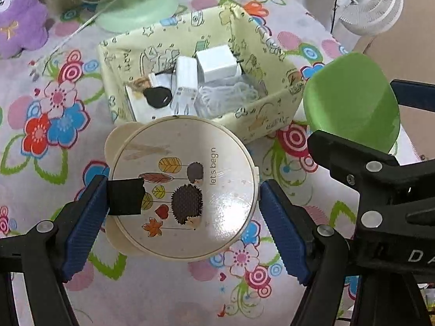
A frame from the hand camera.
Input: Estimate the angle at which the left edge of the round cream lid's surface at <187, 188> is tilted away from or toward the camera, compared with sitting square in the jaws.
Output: 1° toward
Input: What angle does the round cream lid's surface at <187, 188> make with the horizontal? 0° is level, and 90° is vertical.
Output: 12°
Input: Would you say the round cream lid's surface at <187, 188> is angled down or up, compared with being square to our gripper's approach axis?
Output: up
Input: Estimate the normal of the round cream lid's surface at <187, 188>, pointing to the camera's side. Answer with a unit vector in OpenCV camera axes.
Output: x=0.16, y=-0.12, z=-0.98
